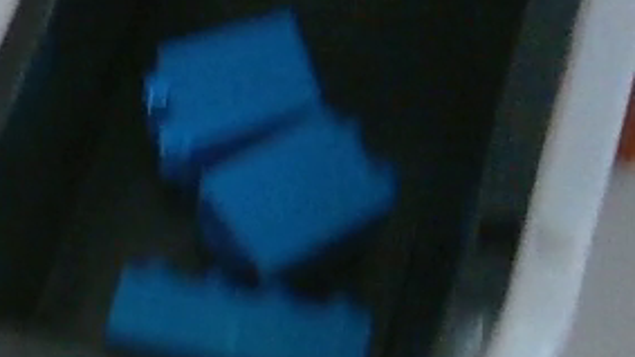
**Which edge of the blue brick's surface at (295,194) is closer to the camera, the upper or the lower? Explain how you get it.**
Normal (right, down, forward): (0.12, -0.49, -0.86)
Result: Lower

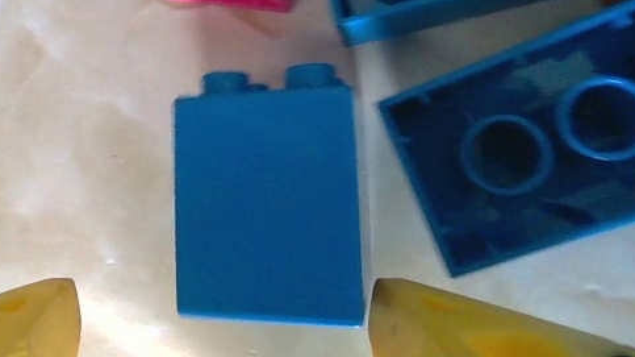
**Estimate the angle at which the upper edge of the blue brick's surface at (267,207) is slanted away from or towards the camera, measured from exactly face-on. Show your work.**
Normal (right, down, forward): (-0.17, 0.05, -0.98)
Result: 6° towards

